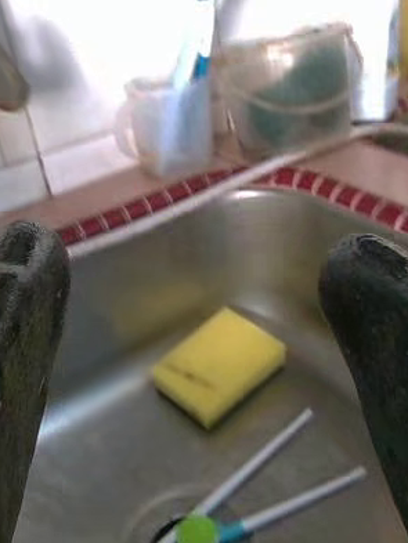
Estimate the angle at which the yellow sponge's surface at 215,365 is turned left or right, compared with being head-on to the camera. 2 degrees left.
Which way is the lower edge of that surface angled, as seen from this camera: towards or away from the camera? Towards.
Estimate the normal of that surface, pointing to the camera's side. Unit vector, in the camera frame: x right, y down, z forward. [-0.04, -0.69, -0.72]
